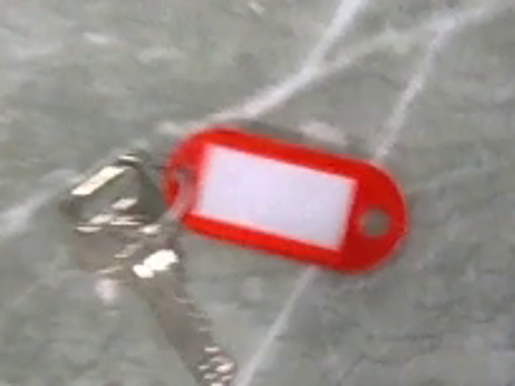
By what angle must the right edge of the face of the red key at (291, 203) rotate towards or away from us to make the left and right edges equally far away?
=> Turn it away from us by 3 deg
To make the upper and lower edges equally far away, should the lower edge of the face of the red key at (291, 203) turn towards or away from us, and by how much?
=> Turn it away from us by 1 deg
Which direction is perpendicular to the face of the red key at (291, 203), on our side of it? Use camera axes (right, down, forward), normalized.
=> (-0.08, -0.03, -1.00)
